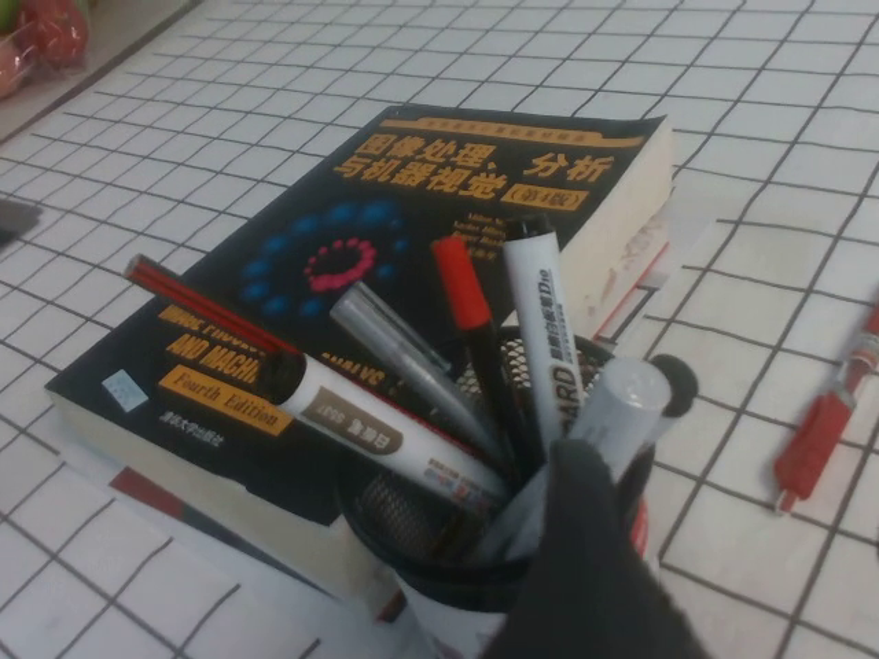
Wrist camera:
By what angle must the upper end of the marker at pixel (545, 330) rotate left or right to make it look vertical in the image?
Turn it right by 10°
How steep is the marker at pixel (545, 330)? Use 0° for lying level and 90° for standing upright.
63°
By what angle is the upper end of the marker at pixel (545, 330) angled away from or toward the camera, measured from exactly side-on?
Toward by 15°
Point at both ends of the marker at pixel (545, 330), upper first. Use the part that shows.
(526, 216) and (565, 445)
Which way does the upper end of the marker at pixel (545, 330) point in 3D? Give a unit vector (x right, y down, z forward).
[-0.19, -0.95, -0.23]
